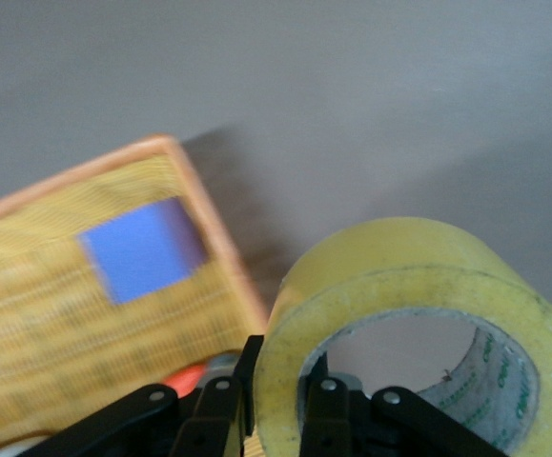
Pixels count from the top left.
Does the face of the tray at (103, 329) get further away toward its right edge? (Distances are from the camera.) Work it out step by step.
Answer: Normal (right, down, forward): [-0.12, 0.17, -0.98]
Result: No
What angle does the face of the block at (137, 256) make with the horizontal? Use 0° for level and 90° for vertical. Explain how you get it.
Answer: Normal (right, down, forward): [-0.12, 0.20, -0.97]
Up: [-0.10, 0.16, -0.98]
Result: 3 degrees
